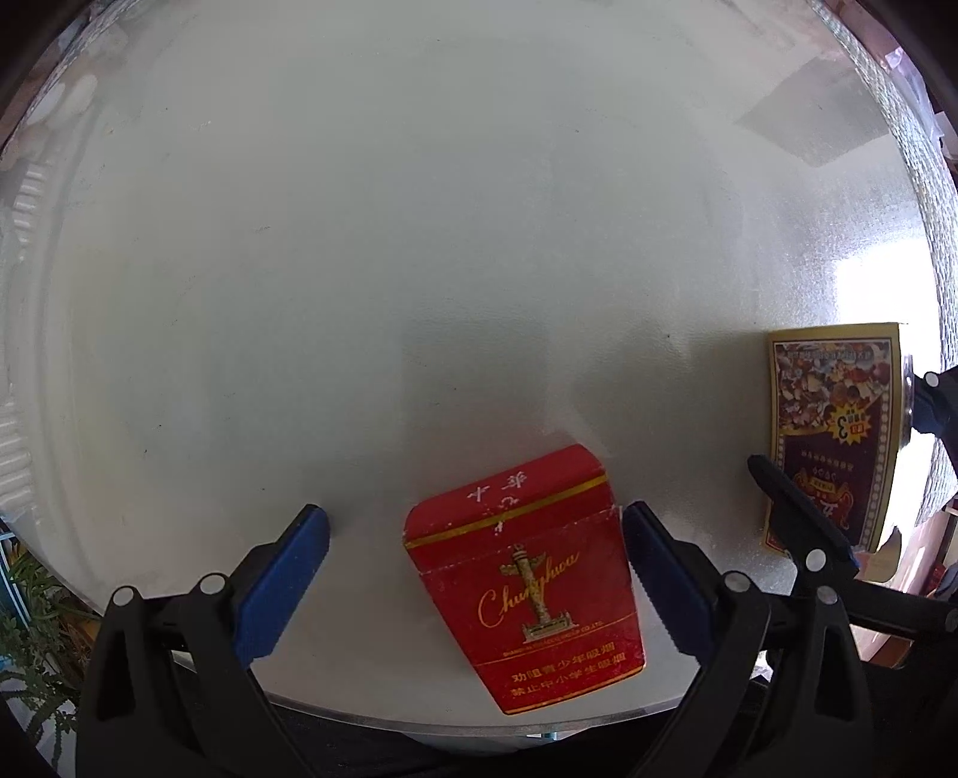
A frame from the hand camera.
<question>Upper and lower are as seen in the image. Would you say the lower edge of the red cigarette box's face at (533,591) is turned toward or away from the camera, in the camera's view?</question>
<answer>Away from the camera</answer>
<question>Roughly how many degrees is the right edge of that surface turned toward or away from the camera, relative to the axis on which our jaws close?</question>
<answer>Toward the camera by 1 degree</answer>
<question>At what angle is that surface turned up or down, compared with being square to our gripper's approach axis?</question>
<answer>Up by 9 degrees</answer>
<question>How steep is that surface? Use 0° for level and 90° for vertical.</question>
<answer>0 degrees</answer>
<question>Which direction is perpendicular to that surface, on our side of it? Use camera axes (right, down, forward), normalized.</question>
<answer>(0.01, 0.08, -1.00)</answer>
